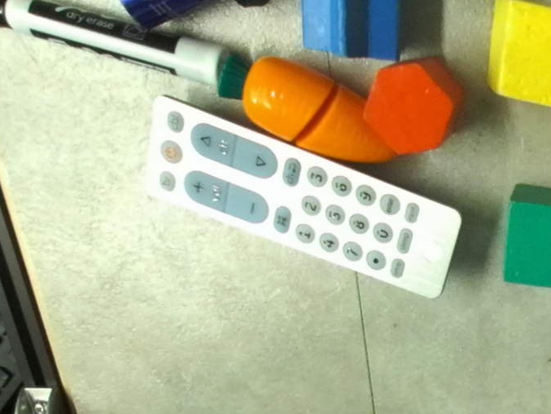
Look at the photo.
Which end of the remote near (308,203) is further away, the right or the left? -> left
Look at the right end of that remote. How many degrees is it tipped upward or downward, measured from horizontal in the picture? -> down by 22 degrees
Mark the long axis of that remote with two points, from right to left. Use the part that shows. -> (452,260) and (143,138)
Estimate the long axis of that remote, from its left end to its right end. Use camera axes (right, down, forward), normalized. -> [0.90, 0.33, -0.27]
